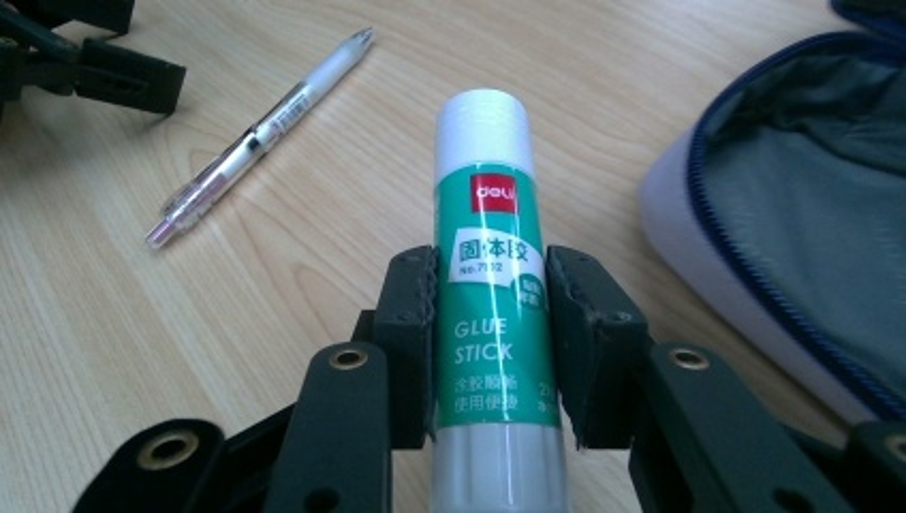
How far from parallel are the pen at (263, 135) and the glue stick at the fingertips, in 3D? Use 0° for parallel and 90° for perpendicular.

29 deg

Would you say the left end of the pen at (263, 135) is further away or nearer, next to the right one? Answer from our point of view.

nearer

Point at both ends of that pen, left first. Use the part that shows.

(147, 245) and (373, 31)

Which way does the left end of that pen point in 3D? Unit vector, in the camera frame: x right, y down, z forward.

x=-0.48, y=0.75, z=-0.45

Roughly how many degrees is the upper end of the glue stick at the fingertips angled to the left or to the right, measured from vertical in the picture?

to the left by 3 deg

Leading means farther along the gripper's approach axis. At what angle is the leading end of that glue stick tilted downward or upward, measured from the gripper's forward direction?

upward by 42 deg

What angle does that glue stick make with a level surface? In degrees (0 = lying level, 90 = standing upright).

4 deg

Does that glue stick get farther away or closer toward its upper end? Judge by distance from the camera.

farther away

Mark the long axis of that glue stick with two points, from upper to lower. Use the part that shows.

(479, 90) and (502, 512)

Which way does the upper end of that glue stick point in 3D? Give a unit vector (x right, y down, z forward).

x=-0.01, y=-0.87, z=0.49

